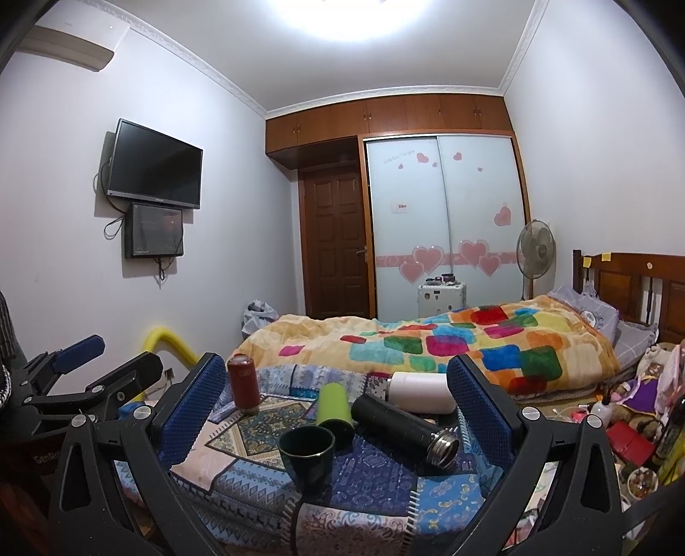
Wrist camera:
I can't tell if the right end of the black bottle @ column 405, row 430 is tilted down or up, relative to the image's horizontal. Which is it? Down.
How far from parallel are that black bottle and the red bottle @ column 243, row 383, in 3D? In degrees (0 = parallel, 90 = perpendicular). 87°.
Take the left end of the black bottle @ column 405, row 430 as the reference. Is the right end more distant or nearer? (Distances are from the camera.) Nearer.
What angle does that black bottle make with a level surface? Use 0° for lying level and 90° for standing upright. 1°.
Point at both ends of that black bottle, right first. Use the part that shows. column 456, row 456 and column 354, row 401
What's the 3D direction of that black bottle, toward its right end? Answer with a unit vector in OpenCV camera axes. [0.56, 0.01, -0.83]
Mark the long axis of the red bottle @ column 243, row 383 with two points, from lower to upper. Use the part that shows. column 250, row 414 and column 238, row 353
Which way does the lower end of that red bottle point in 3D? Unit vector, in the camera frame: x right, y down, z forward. [0.10, 0.99, 0.01]
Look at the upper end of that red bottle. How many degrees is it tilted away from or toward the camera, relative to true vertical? Away from the camera by 2°.
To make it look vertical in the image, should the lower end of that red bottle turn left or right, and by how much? Turn it left by 12°.
